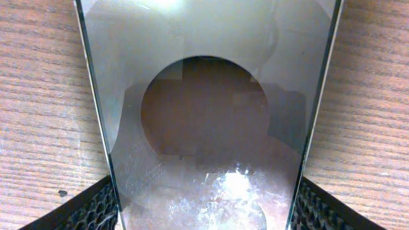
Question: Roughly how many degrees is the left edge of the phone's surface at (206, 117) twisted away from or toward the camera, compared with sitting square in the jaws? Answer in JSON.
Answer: {"direction": "away", "degrees": 1}

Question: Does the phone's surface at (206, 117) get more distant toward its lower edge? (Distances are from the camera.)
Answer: Yes.

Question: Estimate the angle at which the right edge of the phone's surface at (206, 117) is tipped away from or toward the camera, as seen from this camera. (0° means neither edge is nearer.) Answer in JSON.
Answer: {"direction": "toward", "degrees": 1}

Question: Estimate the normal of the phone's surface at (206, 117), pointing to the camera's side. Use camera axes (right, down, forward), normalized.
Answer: [-0.02, 0.36, -0.93]

